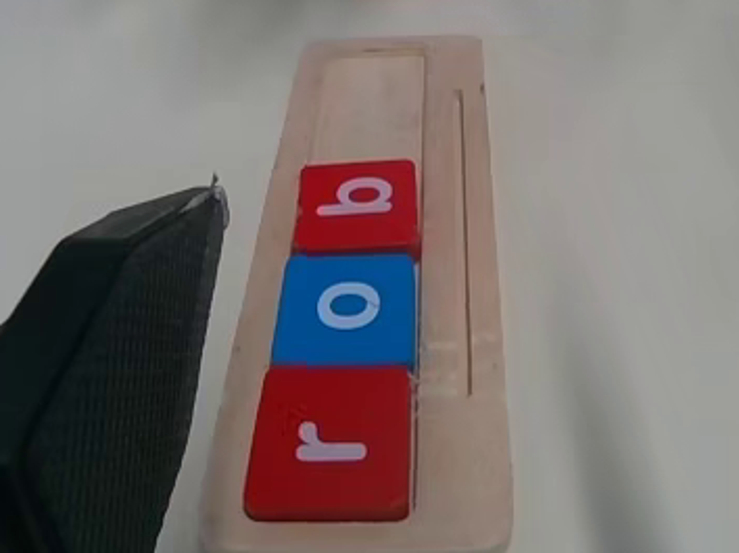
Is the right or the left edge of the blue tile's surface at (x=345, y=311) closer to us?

right

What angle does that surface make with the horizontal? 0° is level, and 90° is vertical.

0 degrees

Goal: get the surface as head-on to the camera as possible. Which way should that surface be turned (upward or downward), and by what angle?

turn it 38 degrees down

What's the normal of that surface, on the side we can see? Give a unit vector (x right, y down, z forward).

[-0.10, -0.64, -0.76]

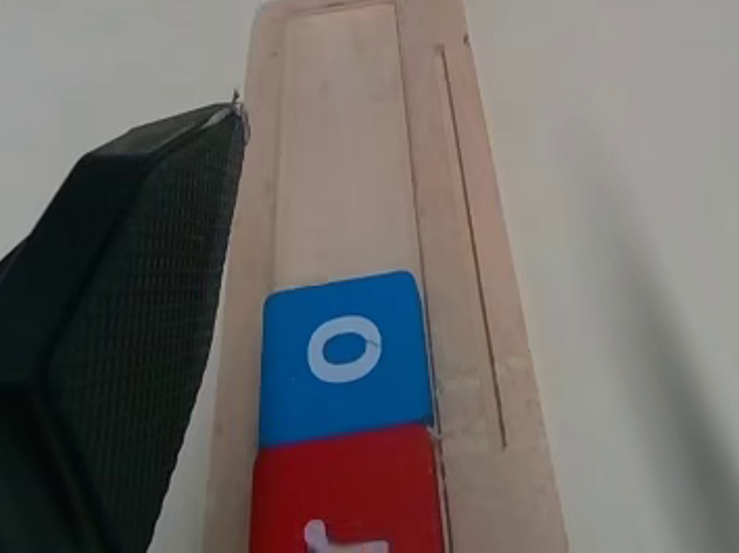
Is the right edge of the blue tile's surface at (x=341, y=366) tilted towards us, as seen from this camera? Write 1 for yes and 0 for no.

1

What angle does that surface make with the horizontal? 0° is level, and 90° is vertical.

2 degrees

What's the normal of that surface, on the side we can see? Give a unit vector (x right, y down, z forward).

[-0.19, -0.49, -0.85]

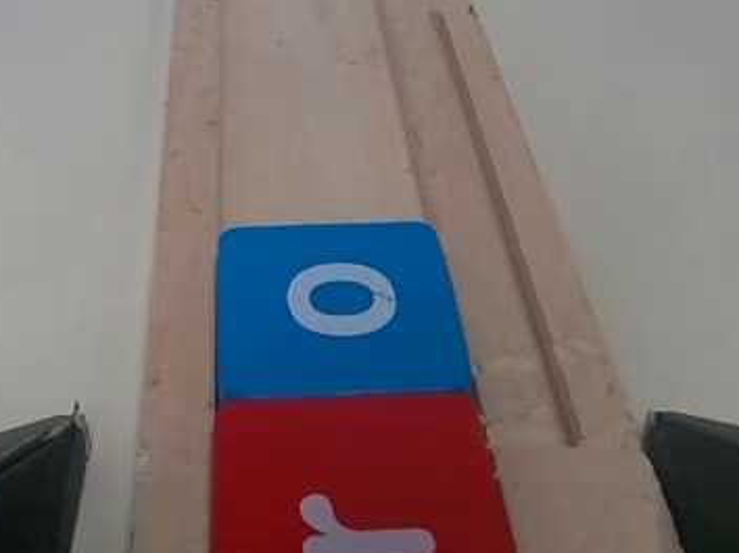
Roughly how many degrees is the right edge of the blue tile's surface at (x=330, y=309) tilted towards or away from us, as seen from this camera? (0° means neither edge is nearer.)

2 degrees away

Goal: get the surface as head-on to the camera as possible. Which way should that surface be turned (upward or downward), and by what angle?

turn it 43 degrees down

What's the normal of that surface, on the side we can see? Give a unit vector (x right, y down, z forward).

[0.06, -0.71, -0.70]

